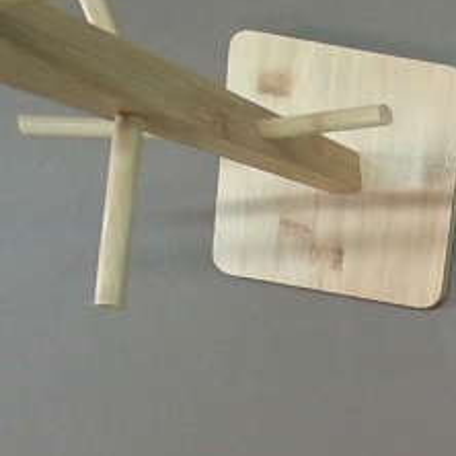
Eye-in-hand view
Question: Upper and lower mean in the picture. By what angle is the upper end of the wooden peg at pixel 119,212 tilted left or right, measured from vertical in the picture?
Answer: 6 degrees right

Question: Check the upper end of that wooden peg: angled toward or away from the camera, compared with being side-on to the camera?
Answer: away from the camera

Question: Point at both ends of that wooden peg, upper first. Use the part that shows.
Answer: 129,114 and 108,307

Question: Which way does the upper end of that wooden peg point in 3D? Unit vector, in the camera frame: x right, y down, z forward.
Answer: x=0.13, y=-0.94, z=0.33

